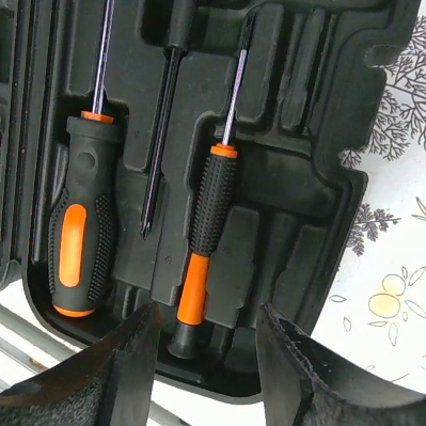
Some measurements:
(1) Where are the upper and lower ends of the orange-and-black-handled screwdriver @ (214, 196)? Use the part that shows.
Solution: (250, 17) and (181, 358)
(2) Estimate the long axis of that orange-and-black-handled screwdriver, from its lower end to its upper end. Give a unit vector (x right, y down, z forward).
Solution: x=0.20, y=-0.97, z=-0.14
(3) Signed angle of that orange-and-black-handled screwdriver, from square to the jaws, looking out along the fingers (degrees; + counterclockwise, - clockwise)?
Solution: -14
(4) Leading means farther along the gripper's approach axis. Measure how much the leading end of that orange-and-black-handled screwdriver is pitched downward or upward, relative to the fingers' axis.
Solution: 55 degrees up.
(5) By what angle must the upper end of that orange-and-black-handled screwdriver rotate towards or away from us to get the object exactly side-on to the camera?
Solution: Turn it 7 degrees away from us.
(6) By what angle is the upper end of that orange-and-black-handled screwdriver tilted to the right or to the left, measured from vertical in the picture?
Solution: 12 degrees right.
